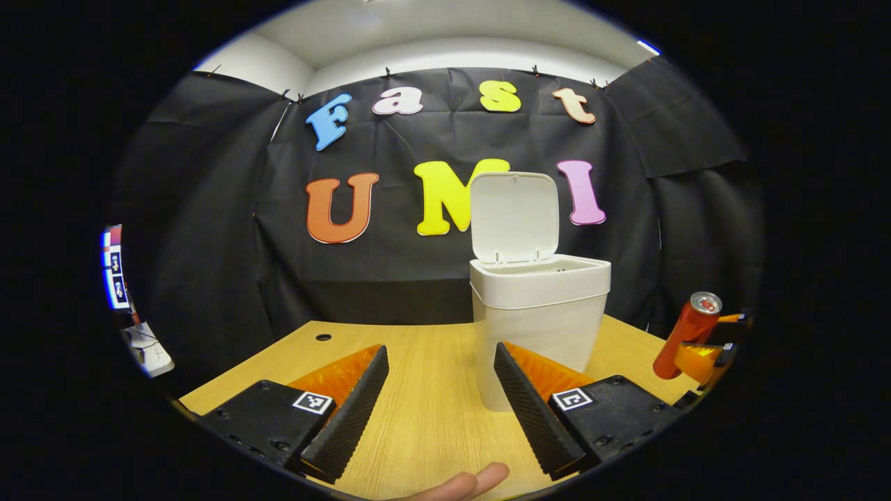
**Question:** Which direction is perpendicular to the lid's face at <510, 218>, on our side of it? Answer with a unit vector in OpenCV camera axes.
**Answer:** (-0.01, 0.08, -1.00)

